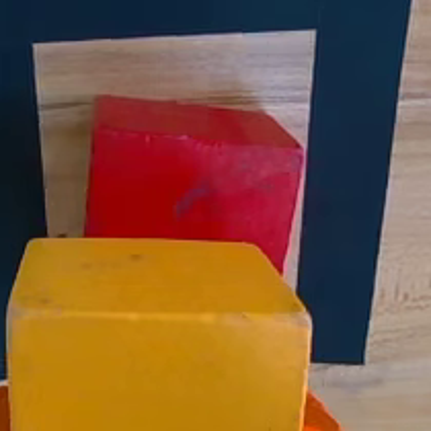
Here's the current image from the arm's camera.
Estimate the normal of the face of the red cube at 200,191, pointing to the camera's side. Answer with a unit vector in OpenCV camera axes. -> x=0.10, y=0.33, z=-0.94
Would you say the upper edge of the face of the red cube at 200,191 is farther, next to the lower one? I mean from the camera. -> no
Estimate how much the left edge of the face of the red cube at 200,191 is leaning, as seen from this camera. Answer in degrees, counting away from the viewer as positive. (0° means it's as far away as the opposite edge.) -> -5
